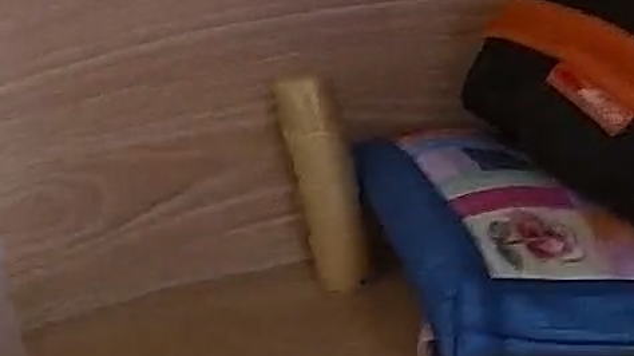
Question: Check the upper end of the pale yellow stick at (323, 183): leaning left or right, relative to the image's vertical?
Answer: left

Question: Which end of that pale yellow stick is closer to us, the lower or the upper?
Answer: the upper end

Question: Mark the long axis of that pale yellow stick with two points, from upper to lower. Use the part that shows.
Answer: (293, 75) and (349, 294)

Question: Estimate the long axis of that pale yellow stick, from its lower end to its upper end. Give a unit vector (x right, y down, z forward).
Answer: x=-0.20, y=-0.94, z=-0.26

